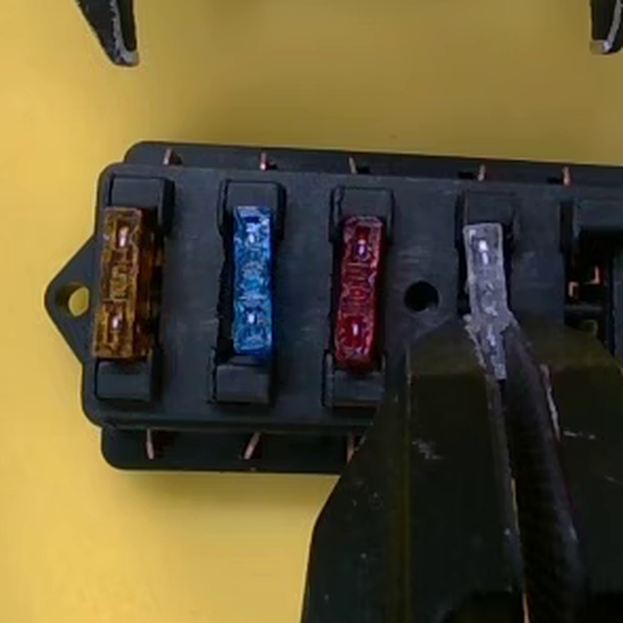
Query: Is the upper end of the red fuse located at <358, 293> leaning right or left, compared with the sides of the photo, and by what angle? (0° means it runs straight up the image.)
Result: right by 5 degrees
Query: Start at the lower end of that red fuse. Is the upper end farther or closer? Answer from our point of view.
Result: farther
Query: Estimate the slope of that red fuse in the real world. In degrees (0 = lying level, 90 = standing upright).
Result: 2 degrees
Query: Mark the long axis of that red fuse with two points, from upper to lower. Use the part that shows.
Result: <365, 216> and <351, 371>
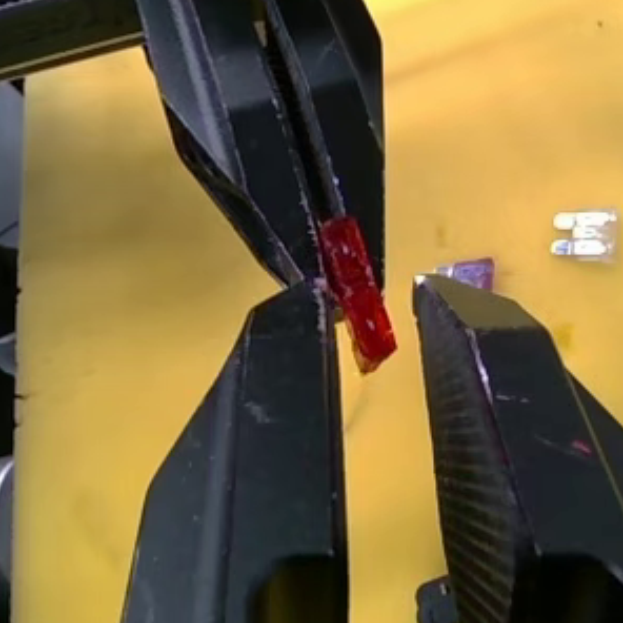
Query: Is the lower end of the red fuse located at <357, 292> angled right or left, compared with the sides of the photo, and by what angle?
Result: right by 18 degrees
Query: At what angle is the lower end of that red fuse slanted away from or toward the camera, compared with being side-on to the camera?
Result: toward by 24 degrees
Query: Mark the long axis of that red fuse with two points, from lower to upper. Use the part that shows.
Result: <382, 368> and <333, 217>
